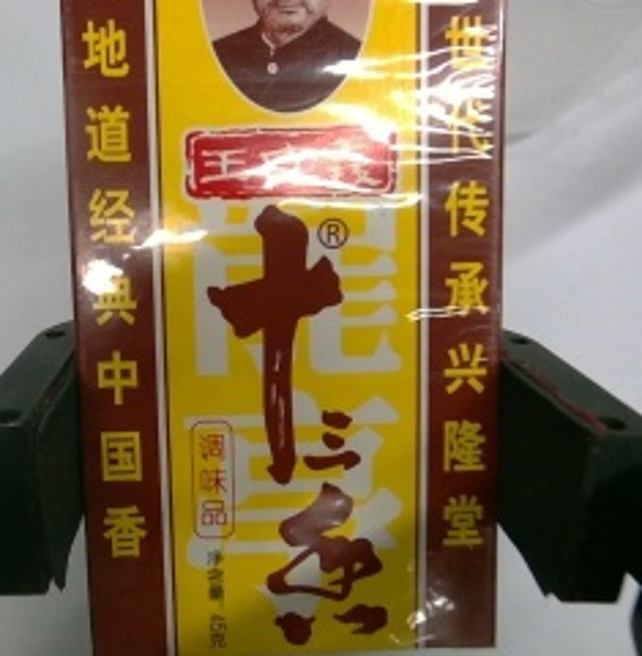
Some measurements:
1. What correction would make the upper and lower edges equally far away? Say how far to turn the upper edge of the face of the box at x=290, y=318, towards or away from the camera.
turn it 4 degrees away from the camera
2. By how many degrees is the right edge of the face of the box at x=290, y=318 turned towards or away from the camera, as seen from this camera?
4 degrees away from the camera
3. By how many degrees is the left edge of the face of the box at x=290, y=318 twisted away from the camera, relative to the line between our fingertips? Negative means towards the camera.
3
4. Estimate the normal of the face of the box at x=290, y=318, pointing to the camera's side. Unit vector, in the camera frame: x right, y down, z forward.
x=0.11, y=0.09, z=-0.99
